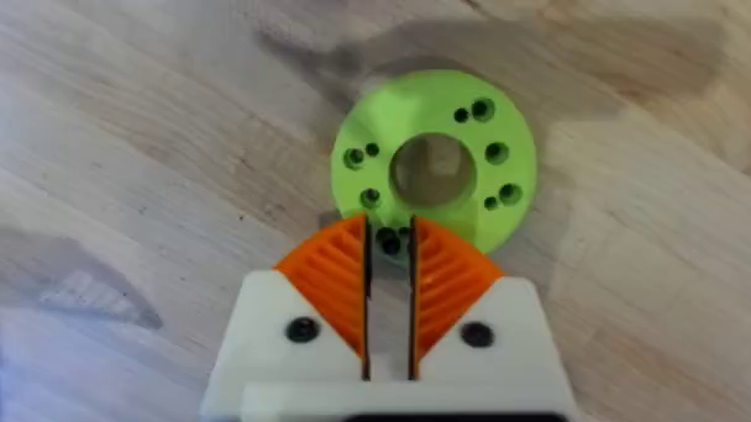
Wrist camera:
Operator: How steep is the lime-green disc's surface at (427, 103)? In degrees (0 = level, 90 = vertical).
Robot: 0 degrees
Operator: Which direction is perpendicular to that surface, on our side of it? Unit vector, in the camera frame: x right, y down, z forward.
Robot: x=-0.08, y=0.21, z=-0.98
